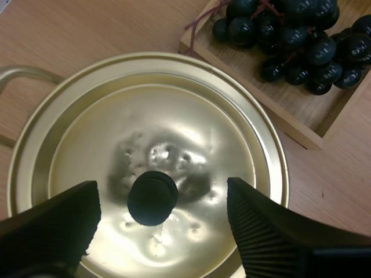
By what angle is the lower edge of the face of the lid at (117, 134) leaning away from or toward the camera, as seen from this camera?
toward by 3°
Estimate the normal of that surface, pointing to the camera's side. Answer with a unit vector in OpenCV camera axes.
(0.06, -0.02, -1.00)
